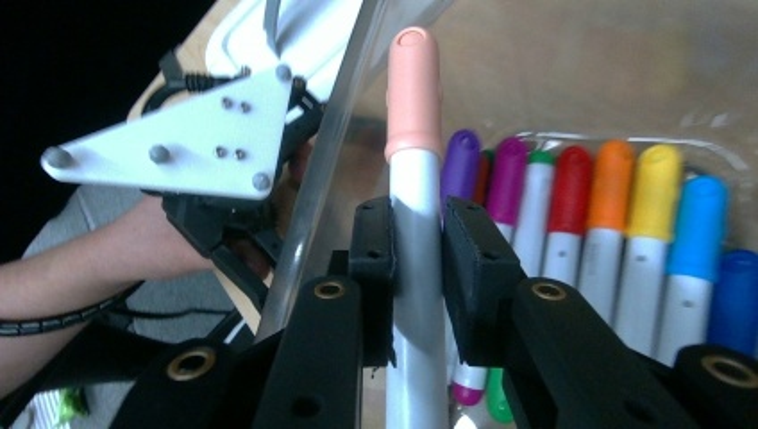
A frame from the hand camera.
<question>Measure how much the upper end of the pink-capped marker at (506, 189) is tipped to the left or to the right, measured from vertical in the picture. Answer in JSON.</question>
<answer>{"direction": "right", "degrees": 7}</answer>
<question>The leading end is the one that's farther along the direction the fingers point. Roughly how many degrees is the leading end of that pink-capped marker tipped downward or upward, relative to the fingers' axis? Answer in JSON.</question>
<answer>{"direction": "up", "degrees": 64}</answer>
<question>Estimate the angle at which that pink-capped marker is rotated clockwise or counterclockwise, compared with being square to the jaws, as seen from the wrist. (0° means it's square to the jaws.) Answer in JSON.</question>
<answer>{"direction": "CW", "degrees": 10}</answer>
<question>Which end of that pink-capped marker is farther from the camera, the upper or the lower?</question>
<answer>upper</answer>
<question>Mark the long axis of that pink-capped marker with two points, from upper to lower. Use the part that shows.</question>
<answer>(512, 138) and (500, 239)</answer>
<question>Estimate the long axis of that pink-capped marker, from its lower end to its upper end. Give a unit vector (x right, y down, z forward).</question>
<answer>x=0.16, y=-0.98, z=0.14</answer>
